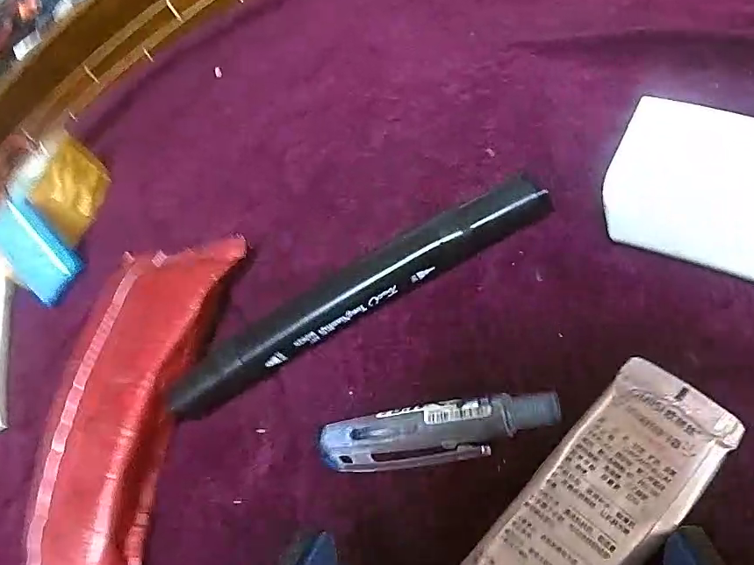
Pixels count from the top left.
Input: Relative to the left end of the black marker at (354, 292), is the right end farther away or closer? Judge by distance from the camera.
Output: Closer
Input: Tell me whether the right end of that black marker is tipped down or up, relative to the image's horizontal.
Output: Up
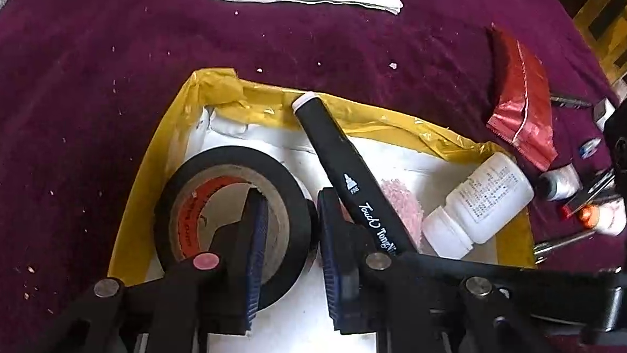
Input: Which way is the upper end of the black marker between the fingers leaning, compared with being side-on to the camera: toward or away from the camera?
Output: Away
